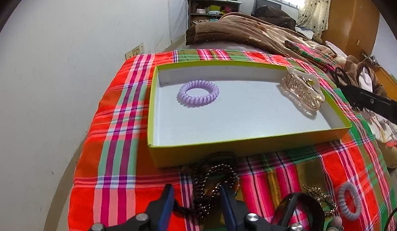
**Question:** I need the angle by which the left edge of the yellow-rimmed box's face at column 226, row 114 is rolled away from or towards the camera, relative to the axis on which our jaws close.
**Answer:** Away by 1°.

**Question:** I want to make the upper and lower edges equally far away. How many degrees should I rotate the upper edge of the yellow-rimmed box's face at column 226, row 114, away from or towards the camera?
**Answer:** Turn it towards the camera by 47°.

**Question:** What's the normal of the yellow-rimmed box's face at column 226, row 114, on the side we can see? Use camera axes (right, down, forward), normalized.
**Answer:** (0.02, -0.72, -0.70)

